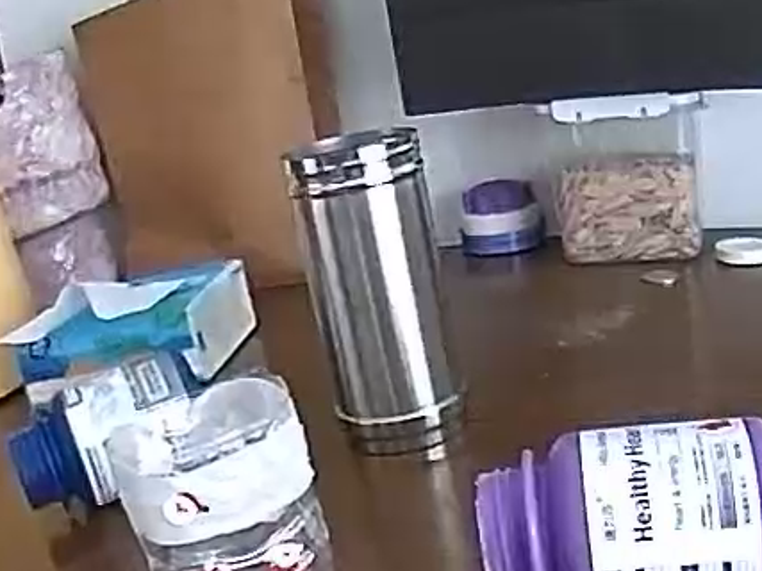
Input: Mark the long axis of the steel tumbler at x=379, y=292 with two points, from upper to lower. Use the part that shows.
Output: x=352, y=133 and x=408, y=452
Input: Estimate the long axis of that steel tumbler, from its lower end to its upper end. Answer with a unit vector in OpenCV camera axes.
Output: [-0.17, -0.96, -0.22]
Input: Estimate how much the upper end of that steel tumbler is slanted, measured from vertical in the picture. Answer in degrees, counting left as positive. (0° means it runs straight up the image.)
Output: 10
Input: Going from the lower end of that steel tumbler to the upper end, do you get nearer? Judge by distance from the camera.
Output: Yes.
